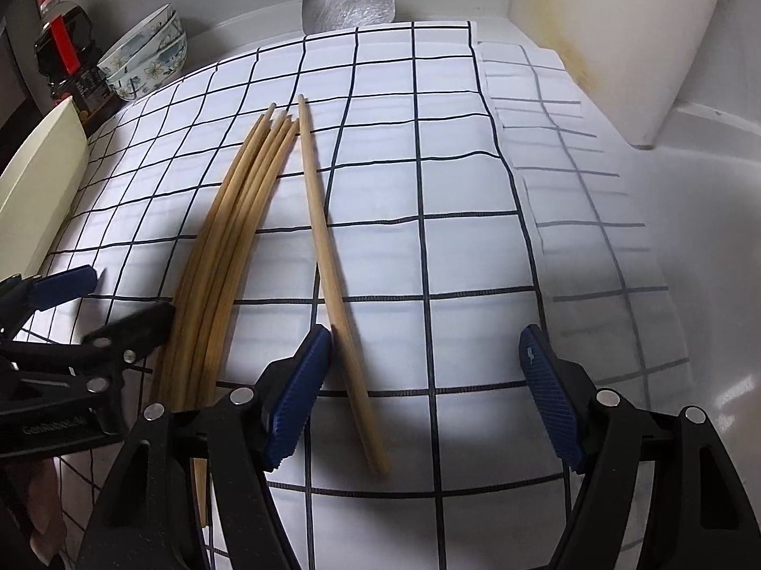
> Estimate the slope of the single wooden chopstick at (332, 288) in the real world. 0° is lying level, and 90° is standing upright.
0°
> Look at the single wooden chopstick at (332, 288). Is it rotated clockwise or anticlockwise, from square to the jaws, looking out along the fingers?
Anticlockwise
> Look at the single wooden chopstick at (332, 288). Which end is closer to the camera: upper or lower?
The lower end
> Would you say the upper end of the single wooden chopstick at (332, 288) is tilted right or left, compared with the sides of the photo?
Left
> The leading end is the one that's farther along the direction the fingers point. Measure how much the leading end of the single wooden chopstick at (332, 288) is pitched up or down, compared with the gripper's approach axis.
44° up
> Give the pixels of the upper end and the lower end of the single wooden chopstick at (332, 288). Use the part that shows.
(303, 95) and (385, 475)
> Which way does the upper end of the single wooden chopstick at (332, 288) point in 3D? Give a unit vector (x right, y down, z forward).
[-0.26, -0.85, 0.46]
